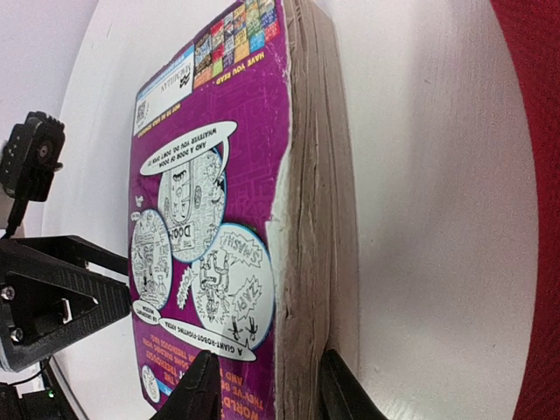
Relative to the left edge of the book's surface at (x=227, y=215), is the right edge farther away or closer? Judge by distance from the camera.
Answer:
Closer
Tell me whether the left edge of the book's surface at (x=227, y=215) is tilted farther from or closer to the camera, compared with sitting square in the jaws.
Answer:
Farther from the camera
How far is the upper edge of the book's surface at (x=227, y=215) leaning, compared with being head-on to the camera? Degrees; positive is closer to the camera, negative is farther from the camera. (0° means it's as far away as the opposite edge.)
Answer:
-5
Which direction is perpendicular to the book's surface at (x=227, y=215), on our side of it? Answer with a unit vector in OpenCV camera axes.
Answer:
(-0.63, -0.07, -0.77)
